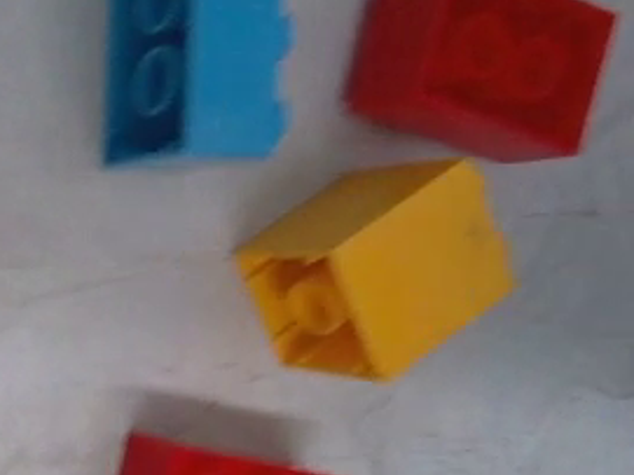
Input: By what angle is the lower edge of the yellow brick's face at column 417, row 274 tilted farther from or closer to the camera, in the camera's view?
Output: 3° farther
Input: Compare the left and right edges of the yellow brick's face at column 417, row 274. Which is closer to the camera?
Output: left
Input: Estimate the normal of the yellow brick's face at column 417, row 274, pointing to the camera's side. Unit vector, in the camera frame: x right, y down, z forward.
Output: [0.65, -0.01, -0.76]
